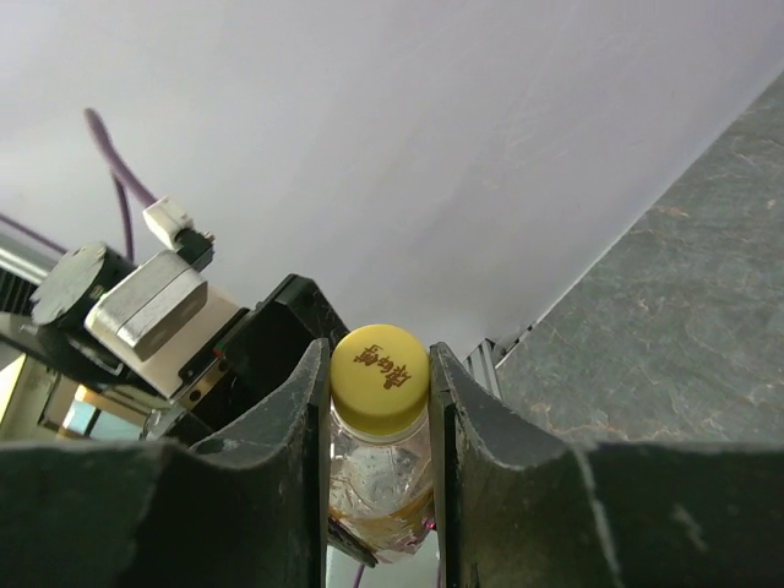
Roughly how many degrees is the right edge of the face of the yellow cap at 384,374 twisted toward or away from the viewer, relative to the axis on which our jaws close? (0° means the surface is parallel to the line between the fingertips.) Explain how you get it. Normal (right, down, forward): x=0.01, y=-0.55, z=-0.83
Line between the fingertips: x=1.00, y=-0.01, z=0.01
Result: 0 deg
